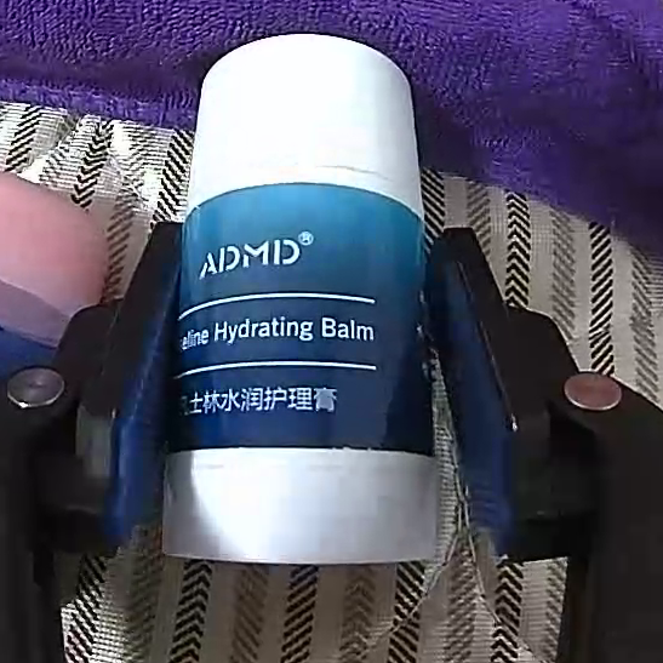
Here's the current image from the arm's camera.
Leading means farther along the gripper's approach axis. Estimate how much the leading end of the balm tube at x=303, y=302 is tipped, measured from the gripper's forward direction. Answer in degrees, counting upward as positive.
42
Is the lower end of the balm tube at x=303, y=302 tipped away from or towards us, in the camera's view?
Towards.
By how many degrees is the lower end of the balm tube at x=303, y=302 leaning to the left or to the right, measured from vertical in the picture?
Right by 2°.
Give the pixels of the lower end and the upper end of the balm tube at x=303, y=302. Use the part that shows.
x=311, y=564 and x=297, y=35
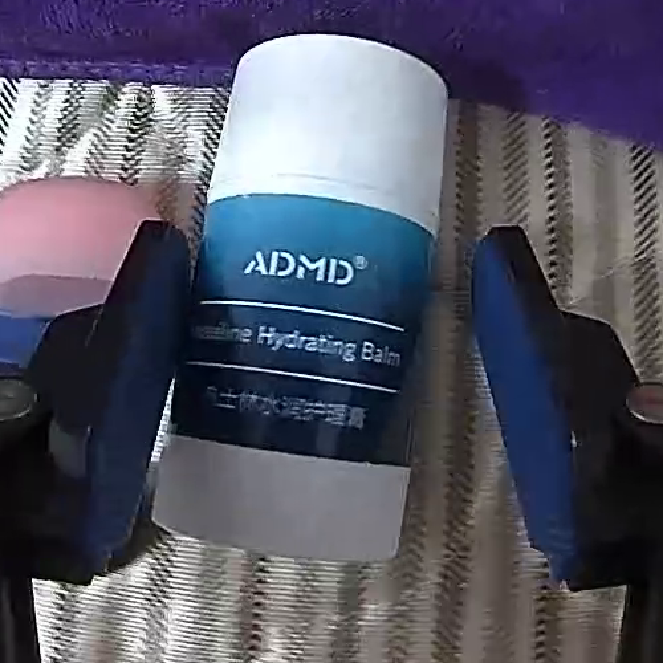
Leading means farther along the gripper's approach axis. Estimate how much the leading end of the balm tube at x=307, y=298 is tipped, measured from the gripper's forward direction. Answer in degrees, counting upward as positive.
49
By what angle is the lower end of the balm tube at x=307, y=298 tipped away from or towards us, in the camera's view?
Towards by 9°.
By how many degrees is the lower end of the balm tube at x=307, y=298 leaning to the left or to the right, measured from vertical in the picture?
Left by 7°.
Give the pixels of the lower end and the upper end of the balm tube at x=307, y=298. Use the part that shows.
x=274, y=557 and x=340, y=36
